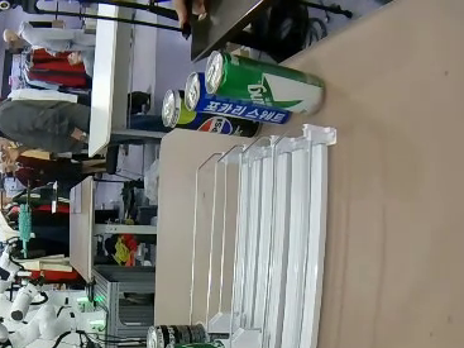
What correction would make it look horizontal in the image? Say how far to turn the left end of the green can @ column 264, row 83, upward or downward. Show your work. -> Ends: left column 205, row 71; right column 322, row 98
Result: Turn it 13 deg downward
